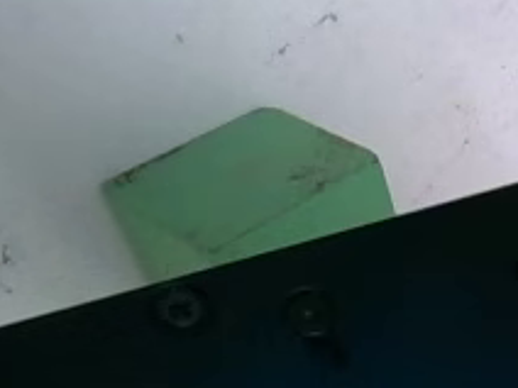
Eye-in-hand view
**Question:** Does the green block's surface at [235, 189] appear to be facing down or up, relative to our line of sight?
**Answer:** Up

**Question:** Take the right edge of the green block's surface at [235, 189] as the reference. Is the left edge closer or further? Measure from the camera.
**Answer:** Further

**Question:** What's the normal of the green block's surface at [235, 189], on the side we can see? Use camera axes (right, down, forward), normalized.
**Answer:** [-0.31, -0.82, -0.49]

